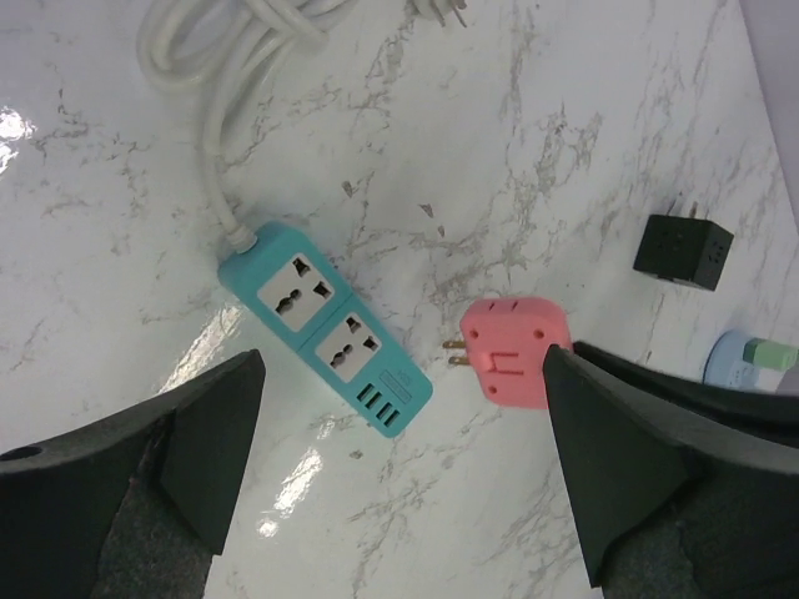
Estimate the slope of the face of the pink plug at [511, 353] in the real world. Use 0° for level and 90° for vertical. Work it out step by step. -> Normal (right, down, forward): [-0.51, 0.50, -0.70]
Up: [0.53, 0.24, -0.81]
Result: 65°
